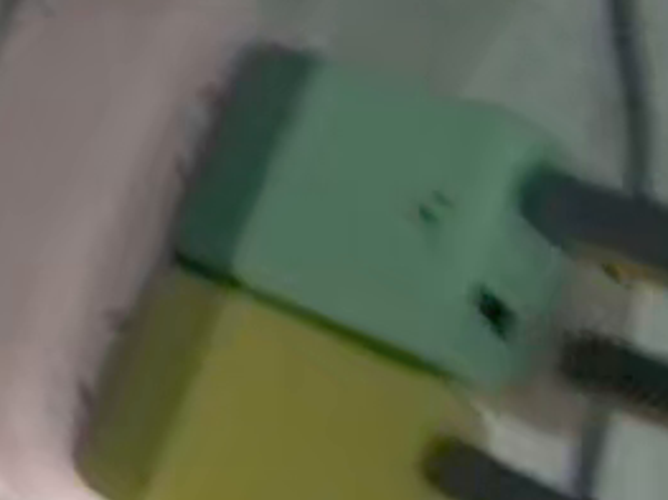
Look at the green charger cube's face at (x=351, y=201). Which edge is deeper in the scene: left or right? left
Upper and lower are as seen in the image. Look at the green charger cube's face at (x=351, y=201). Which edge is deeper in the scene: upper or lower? upper
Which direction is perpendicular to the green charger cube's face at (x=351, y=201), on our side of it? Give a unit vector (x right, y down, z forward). x=-0.33, y=-0.26, z=-0.91
